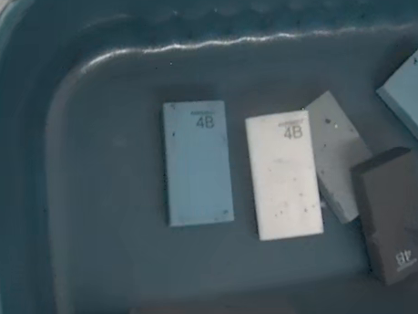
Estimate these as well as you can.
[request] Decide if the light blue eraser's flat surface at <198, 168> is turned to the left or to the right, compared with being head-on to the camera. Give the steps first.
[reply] Normal (right, down, forward): [0.19, -0.11, -0.97]
Result: To the right.
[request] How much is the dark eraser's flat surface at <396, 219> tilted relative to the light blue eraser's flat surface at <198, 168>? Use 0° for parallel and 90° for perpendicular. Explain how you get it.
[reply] Normal (right, down, forward): [0.32, 0.17, -0.93]
Other normal: [0.19, -0.11, -0.97]
Result: 18 deg.
